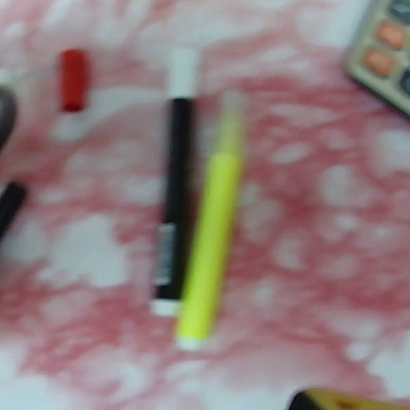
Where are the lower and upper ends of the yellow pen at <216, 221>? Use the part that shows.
<188, 349> and <236, 91>

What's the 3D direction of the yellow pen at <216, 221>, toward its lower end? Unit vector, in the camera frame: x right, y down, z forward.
x=-0.18, y=0.97, z=-0.17

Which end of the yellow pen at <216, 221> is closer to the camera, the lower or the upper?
lower

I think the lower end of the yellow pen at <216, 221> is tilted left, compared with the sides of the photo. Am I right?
yep

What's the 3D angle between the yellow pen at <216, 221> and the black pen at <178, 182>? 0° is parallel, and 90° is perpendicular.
7°

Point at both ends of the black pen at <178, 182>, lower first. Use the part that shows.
<165, 316> and <184, 48>

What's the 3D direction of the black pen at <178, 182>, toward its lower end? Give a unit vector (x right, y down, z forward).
x=-0.06, y=0.98, z=-0.20

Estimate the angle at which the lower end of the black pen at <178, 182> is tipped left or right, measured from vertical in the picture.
4° left

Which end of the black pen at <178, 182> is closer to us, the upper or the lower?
lower

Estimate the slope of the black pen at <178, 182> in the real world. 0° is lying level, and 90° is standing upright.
1°

